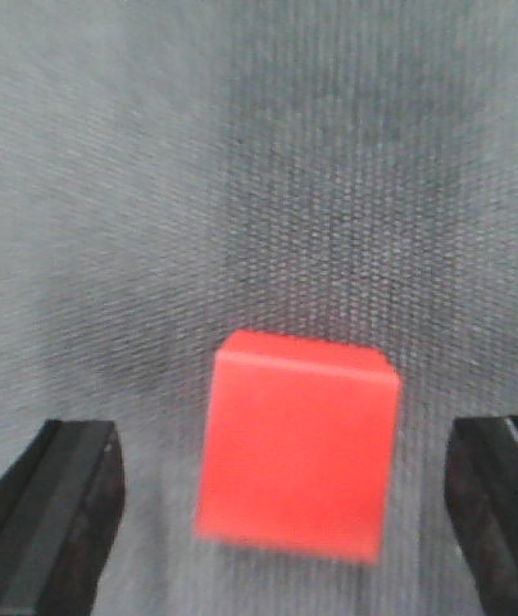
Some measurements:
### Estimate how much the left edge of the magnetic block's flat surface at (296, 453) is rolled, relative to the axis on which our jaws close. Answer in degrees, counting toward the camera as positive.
-4

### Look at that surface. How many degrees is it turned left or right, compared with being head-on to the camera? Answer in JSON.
{"direction": "left", "degrees": 1}

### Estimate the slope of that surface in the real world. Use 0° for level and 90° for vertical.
4°.

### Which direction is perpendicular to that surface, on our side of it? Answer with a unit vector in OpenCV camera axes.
x=-0.08, y=0.01, z=-1.00

